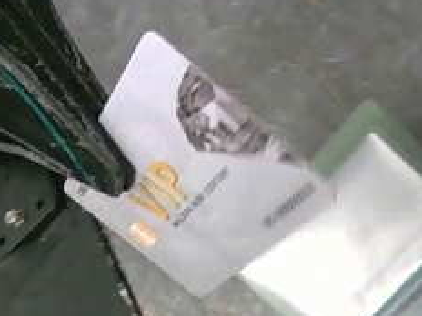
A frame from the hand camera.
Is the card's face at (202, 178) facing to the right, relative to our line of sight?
No
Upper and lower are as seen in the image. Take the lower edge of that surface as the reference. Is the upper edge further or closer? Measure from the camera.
Closer
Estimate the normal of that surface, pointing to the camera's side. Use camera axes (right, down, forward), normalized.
[-0.50, 0.60, -0.62]
